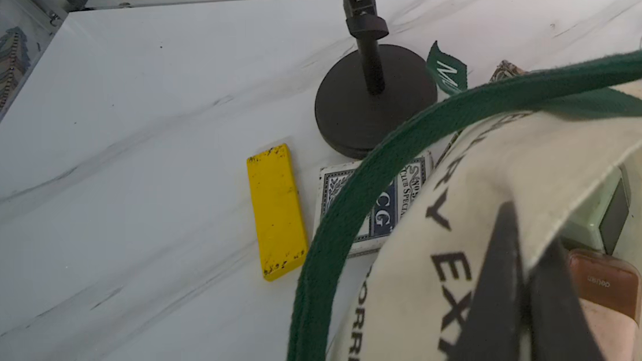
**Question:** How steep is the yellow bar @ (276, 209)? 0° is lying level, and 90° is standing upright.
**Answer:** 1 deg

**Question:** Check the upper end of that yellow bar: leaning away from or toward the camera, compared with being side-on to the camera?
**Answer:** Away

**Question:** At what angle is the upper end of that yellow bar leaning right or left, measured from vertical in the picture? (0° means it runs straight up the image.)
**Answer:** Left by 10 deg

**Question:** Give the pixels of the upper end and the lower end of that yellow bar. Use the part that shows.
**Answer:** (265, 149) and (288, 273)

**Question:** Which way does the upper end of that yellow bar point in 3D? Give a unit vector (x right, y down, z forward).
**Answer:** (-0.29, -0.87, 0.40)

